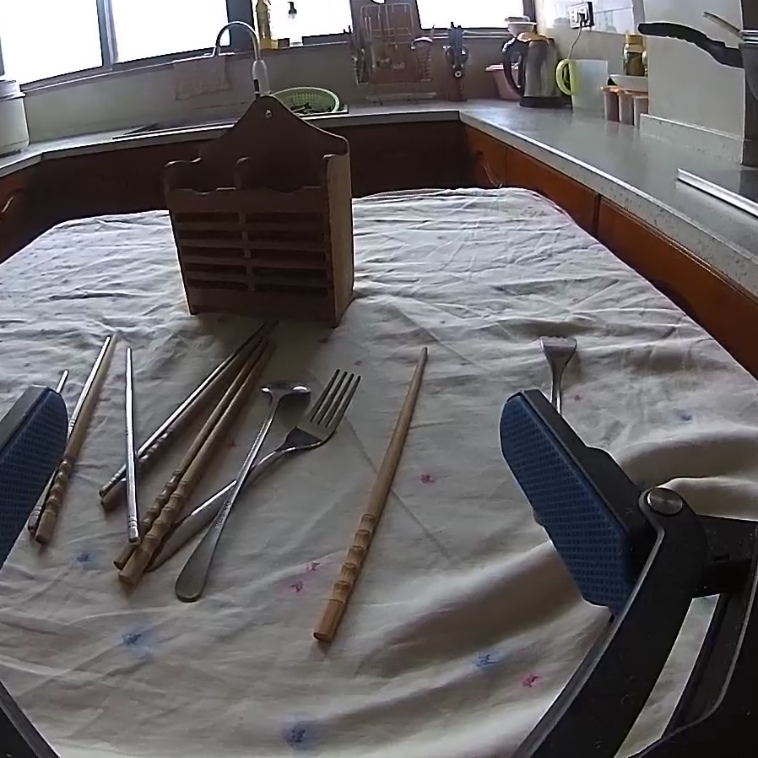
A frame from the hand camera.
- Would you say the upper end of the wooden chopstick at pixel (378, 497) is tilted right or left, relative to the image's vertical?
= right
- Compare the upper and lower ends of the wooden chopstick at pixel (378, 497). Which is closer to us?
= the lower end
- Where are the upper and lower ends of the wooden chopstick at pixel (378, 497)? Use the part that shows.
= (425, 347) and (320, 641)
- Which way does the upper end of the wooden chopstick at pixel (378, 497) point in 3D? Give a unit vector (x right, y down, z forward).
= [0.22, -0.53, 0.82]
